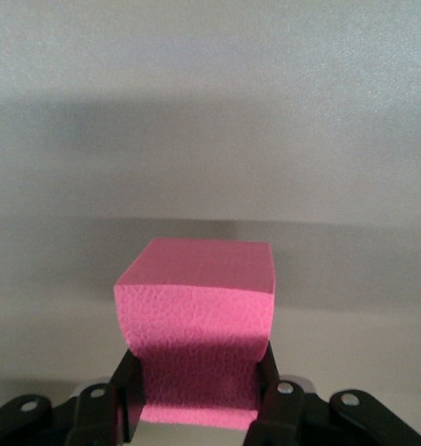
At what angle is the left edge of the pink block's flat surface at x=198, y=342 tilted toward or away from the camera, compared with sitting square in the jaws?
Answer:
6 degrees away.
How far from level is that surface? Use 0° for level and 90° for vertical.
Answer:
5 degrees.
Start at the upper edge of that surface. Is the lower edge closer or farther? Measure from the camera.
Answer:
Farther.
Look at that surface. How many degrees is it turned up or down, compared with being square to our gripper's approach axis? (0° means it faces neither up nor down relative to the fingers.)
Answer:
9 degrees down.
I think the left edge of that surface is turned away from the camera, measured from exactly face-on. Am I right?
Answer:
Yep.
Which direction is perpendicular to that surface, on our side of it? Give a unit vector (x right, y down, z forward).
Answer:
(-0.13, 0.27, -0.95)
